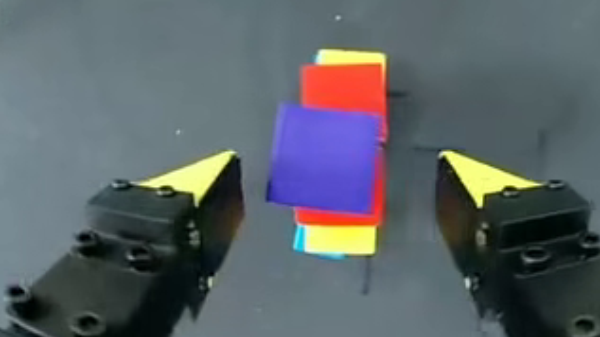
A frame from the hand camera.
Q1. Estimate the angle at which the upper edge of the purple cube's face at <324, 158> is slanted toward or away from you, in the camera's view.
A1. away from me by 2 degrees

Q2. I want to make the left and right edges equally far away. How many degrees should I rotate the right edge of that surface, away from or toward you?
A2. turn it away from me by 4 degrees

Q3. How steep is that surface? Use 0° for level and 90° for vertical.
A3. 1 degree

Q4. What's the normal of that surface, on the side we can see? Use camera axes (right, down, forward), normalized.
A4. [-0.12, -0.01, -0.99]

